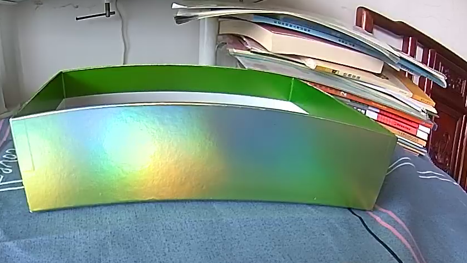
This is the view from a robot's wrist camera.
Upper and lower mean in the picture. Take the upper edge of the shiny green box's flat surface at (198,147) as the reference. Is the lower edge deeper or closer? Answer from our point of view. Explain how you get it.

Normal (right, down, forward): [0.26, 0.34, -0.90]
Result: Deeper.

